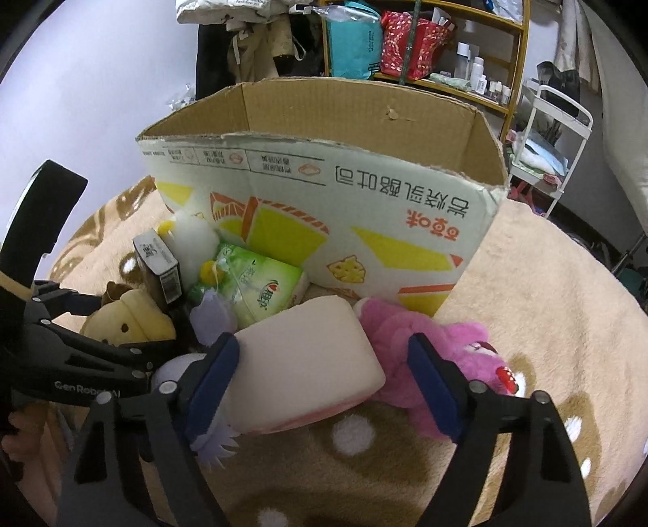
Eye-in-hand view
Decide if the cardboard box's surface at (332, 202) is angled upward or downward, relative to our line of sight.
Down.
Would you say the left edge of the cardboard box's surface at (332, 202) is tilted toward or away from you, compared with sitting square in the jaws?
Away.
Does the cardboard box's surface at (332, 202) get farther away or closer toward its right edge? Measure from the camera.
Closer.
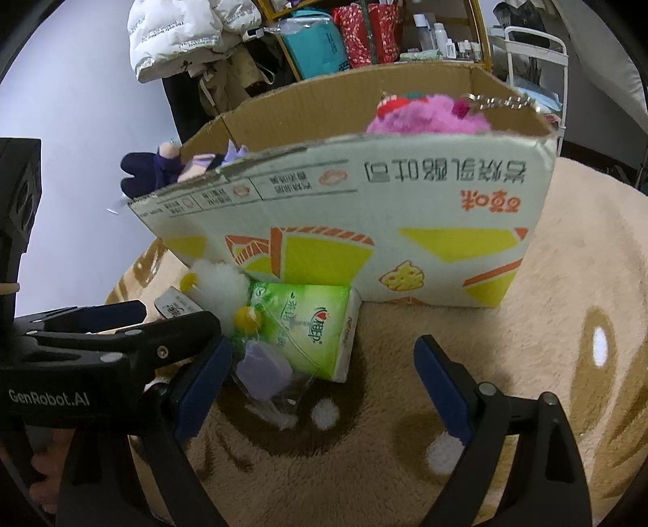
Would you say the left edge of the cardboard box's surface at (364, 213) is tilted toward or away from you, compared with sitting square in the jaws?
Away.
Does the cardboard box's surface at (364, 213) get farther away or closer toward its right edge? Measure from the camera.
Closer.
